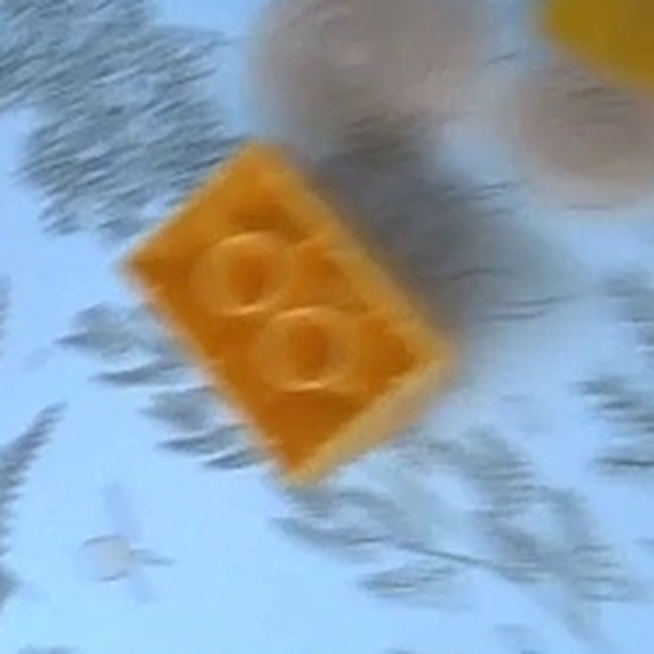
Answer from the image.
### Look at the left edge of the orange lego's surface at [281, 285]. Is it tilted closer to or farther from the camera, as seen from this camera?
farther

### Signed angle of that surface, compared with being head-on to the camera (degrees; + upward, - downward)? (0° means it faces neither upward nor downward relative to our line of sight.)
7

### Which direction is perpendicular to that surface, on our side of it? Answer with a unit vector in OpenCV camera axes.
x=-0.26, y=-0.10, z=-0.96

